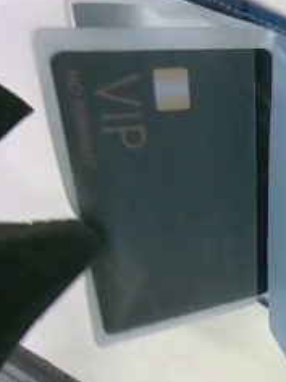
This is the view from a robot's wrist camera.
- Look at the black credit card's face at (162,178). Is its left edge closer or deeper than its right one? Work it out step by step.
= Normal (right, down, forward): x=0.15, y=0.41, z=-0.90
Result: closer
